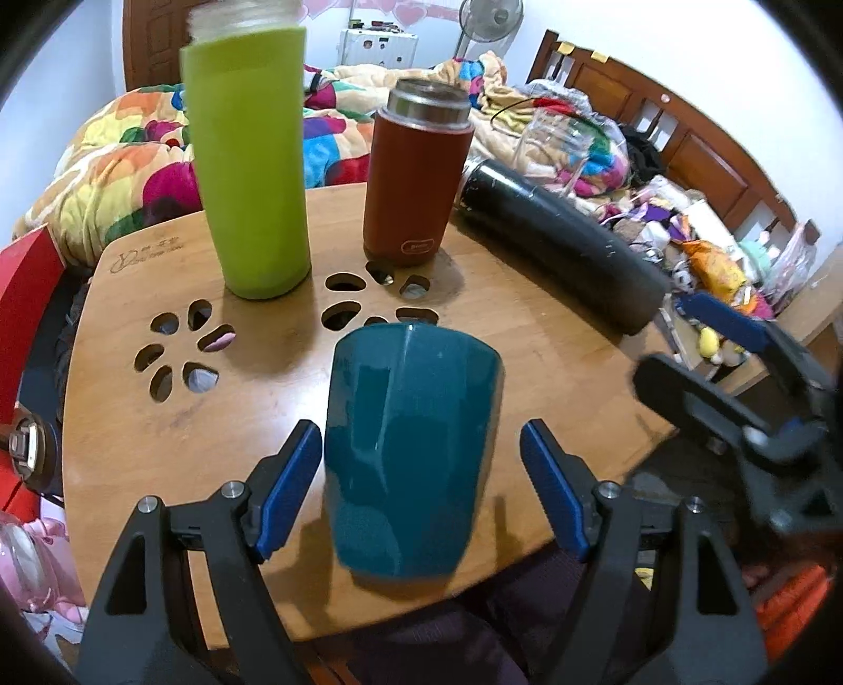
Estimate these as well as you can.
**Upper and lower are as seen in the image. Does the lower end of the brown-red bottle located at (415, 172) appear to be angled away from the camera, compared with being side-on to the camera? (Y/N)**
Y

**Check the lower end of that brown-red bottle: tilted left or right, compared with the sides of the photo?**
left

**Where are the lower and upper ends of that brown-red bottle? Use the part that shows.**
(399, 265) and (433, 81)

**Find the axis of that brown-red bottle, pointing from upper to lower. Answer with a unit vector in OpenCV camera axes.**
(-0.17, 0.57, 0.80)

